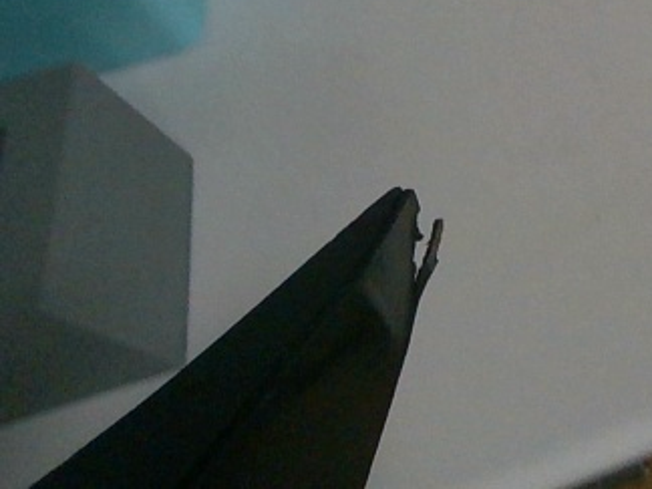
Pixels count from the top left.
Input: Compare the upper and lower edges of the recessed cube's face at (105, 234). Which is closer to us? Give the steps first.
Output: Normal (right, down, forward): x=0.94, y=-0.22, z=-0.26
Result: The lower edge
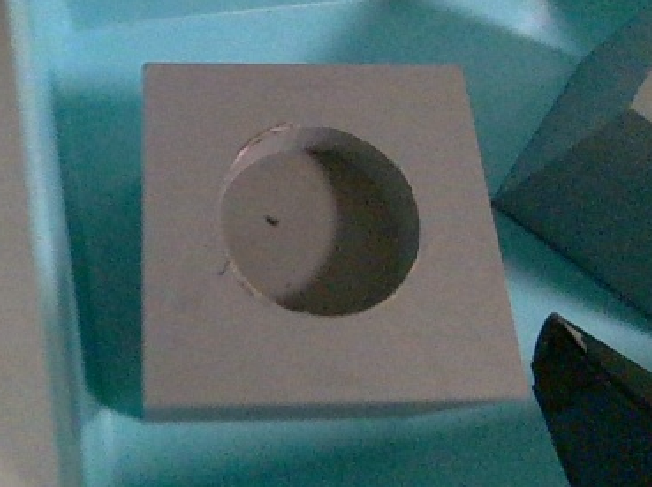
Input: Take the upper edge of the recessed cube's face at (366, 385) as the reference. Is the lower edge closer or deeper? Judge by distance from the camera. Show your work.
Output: Normal (right, down, forward): x=0.24, y=-0.31, z=-0.92
Result: Closer
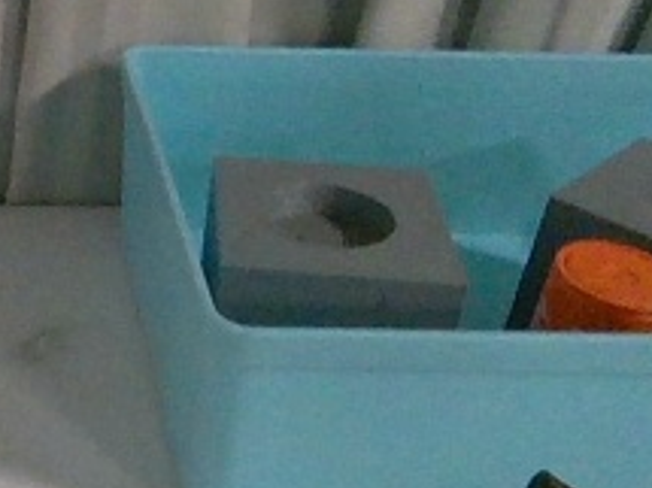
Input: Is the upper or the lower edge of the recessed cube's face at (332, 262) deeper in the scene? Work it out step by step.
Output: Normal (right, down, forward): x=0.17, y=-0.83, z=-0.54
Result: The upper edge
